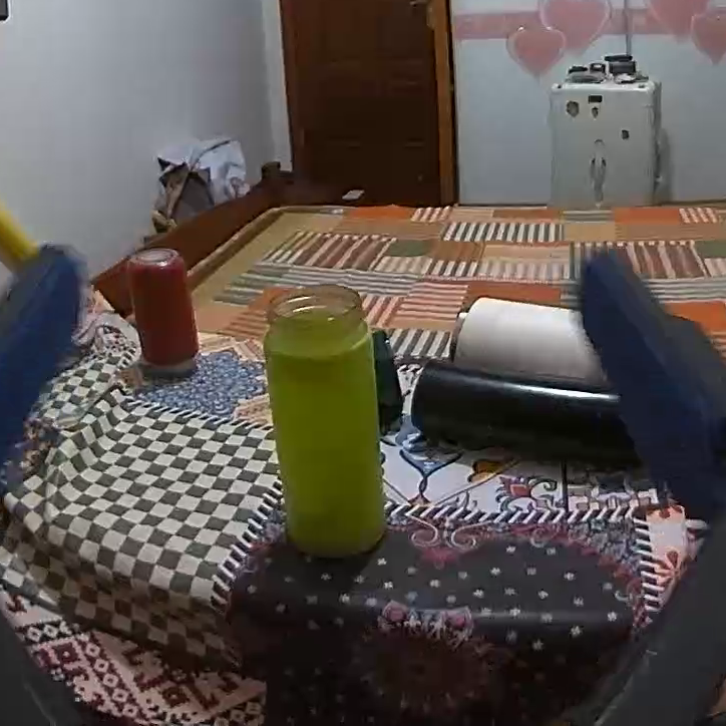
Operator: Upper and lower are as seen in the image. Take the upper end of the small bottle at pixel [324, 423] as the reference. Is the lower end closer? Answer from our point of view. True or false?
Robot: false
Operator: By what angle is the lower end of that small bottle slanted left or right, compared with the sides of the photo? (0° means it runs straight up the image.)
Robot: 6 deg right
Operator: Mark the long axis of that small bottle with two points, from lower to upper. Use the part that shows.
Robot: [338, 556] and [311, 287]
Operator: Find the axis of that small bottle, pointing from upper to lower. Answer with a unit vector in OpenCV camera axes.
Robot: [0.06, 0.89, 0.46]
